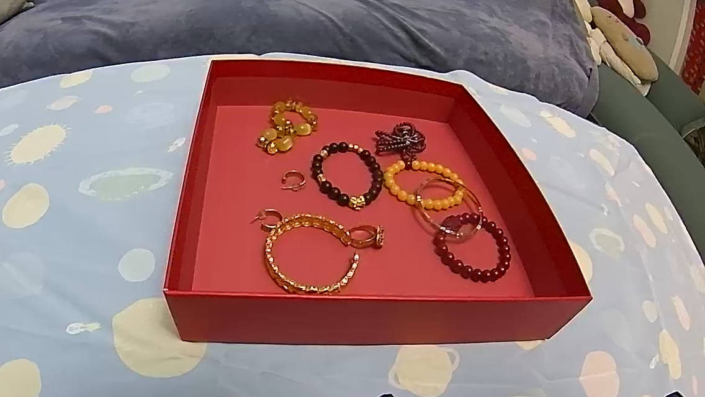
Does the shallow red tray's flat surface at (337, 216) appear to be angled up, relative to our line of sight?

yep

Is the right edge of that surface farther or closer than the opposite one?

farther

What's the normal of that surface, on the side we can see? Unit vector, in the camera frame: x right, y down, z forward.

(0.20, -0.72, -0.67)

